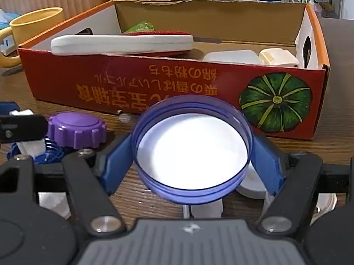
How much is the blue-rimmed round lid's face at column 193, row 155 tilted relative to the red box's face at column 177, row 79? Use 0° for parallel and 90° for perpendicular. 83°.
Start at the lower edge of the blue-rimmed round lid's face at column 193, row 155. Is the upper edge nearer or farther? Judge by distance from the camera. Farther.
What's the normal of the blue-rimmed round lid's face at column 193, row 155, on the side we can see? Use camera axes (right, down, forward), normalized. [-0.01, -0.64, -0.77]
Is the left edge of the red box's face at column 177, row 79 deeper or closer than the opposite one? Deeper.
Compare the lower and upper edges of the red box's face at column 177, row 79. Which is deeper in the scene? Lower.
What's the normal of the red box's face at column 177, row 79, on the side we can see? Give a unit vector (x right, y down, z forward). [-0.33, 0.64, -0.69]
